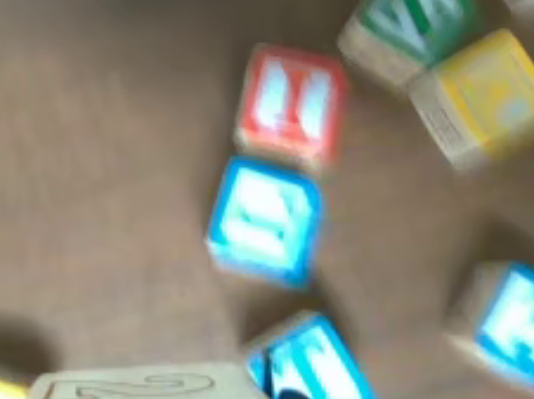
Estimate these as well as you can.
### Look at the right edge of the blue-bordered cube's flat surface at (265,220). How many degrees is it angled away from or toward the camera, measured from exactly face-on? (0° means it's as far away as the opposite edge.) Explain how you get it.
Normal (right, down, forward): x=0.12, y=-0.11, z=-0.99
Result: away by 7 degrees

